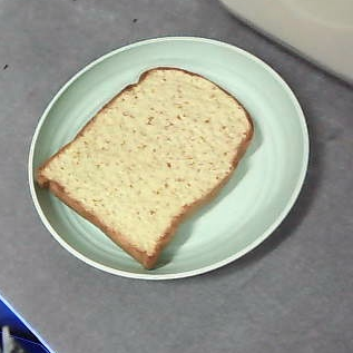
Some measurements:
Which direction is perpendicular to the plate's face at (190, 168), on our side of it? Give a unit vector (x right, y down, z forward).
[-0.06, -0.47, -0.88]
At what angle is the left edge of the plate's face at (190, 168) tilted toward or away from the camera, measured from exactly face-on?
Away by 2°.
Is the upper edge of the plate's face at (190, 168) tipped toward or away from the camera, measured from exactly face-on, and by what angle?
Away by 29°.
